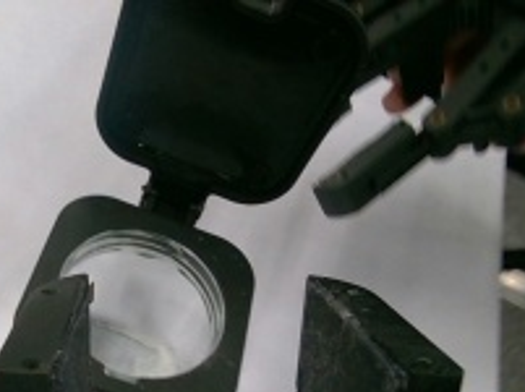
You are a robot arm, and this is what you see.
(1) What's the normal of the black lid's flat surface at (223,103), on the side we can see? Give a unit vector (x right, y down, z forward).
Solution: (-0.05, 0.56, -0.82)
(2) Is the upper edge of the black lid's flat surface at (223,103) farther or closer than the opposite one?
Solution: closer
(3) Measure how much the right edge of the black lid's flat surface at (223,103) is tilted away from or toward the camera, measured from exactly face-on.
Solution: 6 degrees toward
